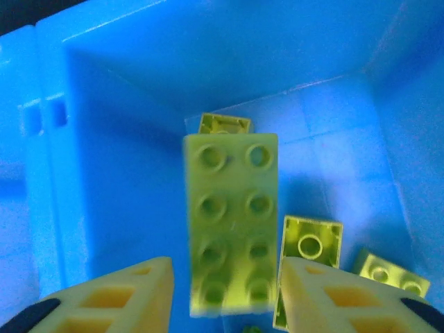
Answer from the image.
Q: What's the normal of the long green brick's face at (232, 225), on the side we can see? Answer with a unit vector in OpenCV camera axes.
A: [0.06, 0.04, -1.00]
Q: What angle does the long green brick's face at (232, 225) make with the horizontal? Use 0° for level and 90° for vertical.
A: 18°.
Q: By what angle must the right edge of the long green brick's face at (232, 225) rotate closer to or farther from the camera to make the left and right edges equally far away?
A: Turn it closer to the camera by 6°.
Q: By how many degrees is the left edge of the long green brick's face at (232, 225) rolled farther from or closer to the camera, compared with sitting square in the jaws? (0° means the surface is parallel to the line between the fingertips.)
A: Closer by 4°.
